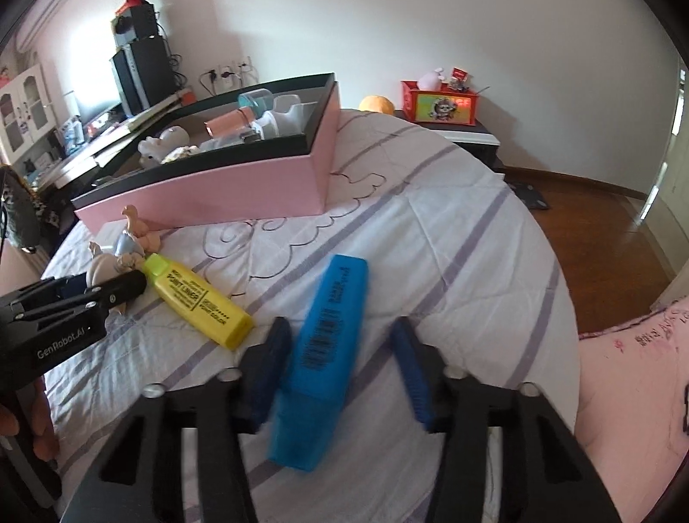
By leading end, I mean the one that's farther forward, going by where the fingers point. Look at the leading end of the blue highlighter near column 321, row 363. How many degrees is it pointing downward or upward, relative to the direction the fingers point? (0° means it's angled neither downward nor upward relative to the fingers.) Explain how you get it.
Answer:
Ends: upper column 350, row 255; lower column 291, row 468
Axis, lower to upper (right, down, forward): x=0.21, y=-0.74, z=0.64
Fingers: x=-0.02, y=-0.27, z=0.96
Result: 34 degrees upward
